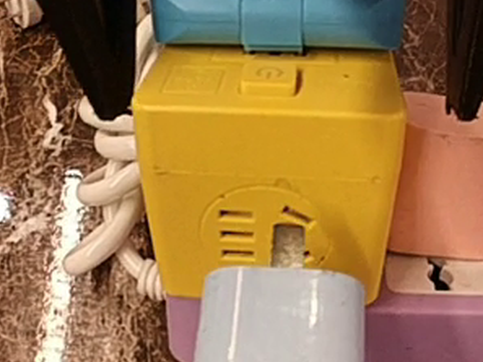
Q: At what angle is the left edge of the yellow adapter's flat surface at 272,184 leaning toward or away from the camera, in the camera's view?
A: 4° away.
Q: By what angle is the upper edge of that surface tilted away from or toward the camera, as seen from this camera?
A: 33° toward.
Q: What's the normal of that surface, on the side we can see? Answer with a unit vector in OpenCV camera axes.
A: x=-0.11, y=0.54, z=-0.84
